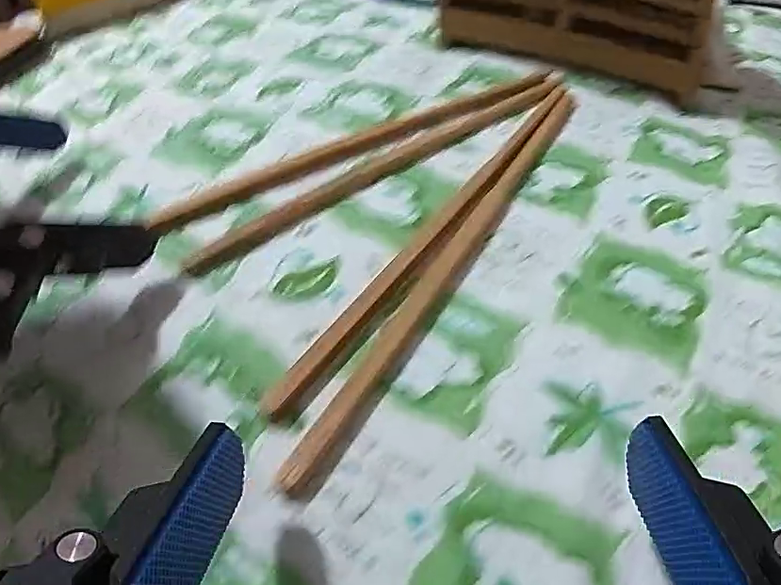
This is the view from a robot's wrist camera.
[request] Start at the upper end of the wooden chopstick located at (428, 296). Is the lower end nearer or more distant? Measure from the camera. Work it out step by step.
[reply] Ends: lower (287, 494); upper (570, 97)
Axis, upper to lower (right, down, forward): x=-0.51, y=0.66, z=-0.54
Result: Nearer.
